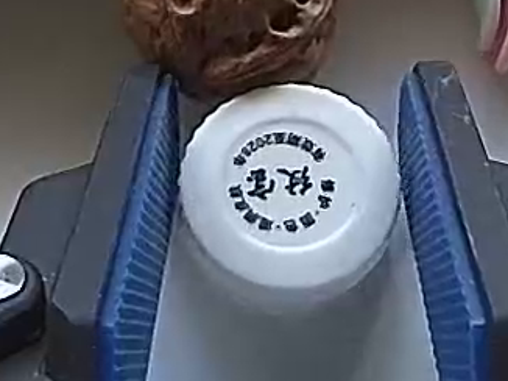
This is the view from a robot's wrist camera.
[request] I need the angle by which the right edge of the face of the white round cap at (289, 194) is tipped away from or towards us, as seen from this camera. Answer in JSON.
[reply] {"direction": "away", "degrees": 3}
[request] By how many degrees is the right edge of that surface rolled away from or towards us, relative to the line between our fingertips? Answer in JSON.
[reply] {"direction": "away", "degrees": 2}
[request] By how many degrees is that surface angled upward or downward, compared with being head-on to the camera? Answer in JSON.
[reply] {"direction": "up", "degrees": 15}
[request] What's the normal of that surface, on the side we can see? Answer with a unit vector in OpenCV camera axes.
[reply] x=0.02, y=-0.27, z=-0.96
